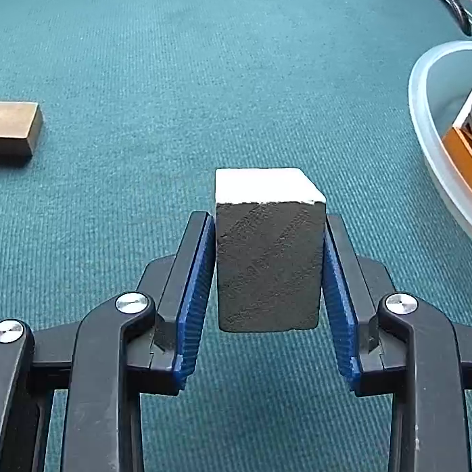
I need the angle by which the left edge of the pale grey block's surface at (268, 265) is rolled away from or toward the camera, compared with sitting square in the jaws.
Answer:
toward the camera by 3 degrees
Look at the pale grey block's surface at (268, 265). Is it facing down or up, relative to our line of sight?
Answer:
down
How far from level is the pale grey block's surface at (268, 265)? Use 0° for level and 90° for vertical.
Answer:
52 degrees
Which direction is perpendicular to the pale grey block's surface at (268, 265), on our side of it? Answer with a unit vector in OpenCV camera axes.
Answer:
x=0.00, y=0.37, z=-0.93
